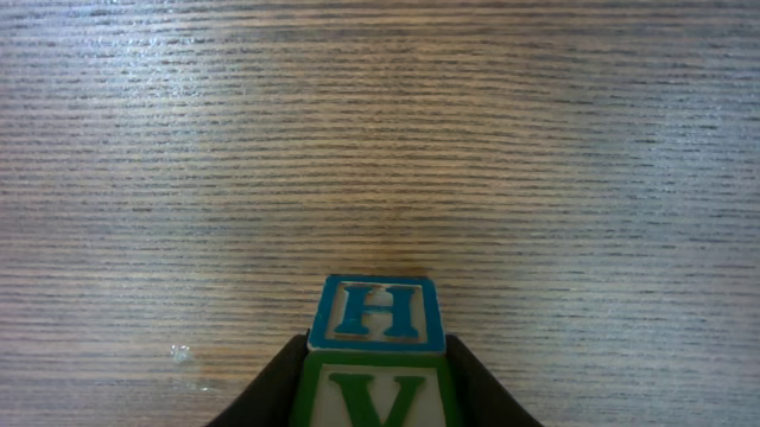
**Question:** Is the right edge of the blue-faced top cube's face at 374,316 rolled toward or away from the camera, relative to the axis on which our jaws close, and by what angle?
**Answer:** 1° away

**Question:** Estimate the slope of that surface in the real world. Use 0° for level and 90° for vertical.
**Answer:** 89°

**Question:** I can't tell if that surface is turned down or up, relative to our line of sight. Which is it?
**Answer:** up

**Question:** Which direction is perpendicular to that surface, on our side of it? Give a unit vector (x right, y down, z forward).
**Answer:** (0.02, -0.93, -0.36)

